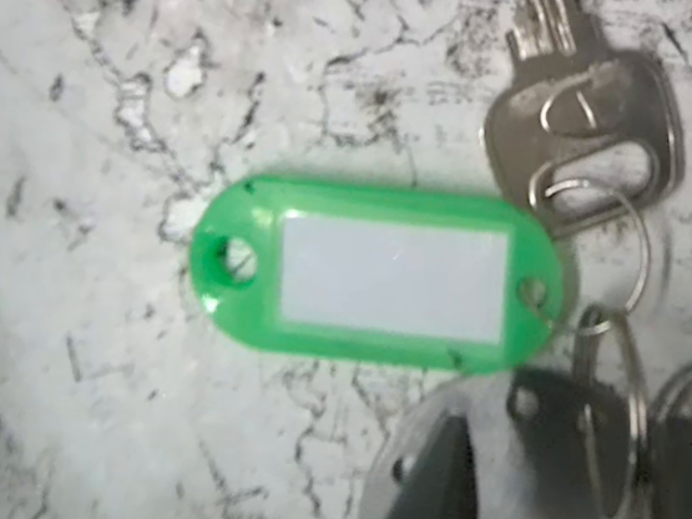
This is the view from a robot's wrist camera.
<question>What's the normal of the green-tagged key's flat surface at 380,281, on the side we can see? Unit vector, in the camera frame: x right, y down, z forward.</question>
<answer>(-0.25, 0.34, -0.91)</answer>
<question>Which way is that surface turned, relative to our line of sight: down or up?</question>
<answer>Down</answer>
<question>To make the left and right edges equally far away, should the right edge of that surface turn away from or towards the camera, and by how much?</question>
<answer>Turn it 13 degrees away from the camera</answer>
